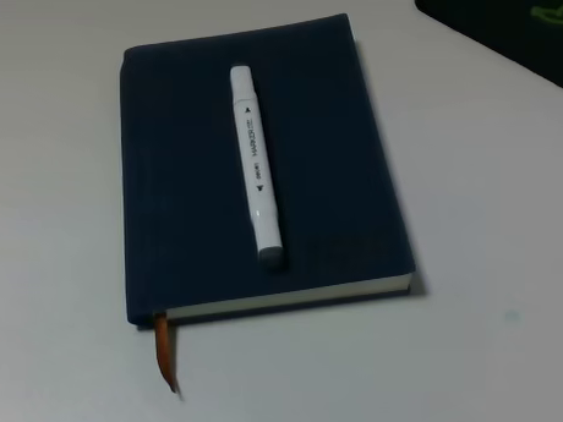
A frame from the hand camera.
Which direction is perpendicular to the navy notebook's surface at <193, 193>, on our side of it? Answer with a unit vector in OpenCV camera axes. x=-0.04, y=-0.63, z=-0.78
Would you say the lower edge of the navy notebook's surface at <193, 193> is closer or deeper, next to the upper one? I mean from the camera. closer
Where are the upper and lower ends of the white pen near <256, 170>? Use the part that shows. <239, 65> and <272, 269>
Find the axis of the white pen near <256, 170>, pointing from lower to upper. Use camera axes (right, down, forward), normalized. x=-0.14, y=-0.75, z=0.64
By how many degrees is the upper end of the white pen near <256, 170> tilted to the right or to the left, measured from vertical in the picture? left by 9°
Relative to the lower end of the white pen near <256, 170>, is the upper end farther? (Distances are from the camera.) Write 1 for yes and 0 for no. 1
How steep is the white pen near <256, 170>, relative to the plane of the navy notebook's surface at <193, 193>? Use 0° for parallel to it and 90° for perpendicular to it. 1°
